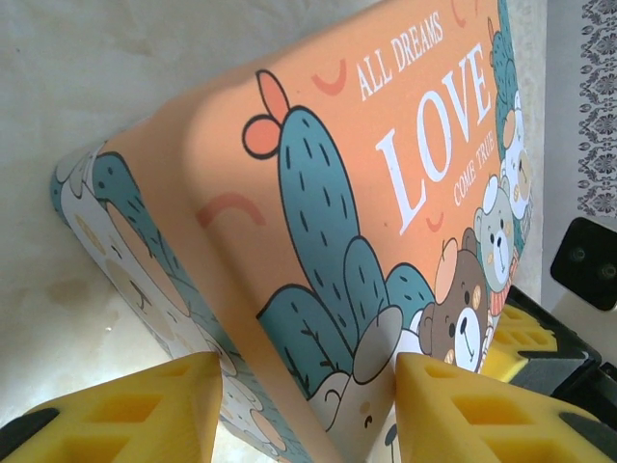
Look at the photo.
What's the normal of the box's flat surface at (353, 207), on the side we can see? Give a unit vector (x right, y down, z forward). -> (0.74, 0.02, -0.67)
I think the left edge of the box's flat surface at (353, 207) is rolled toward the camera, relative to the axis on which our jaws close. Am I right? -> Yes.
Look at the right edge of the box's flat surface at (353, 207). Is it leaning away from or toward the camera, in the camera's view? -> Away.
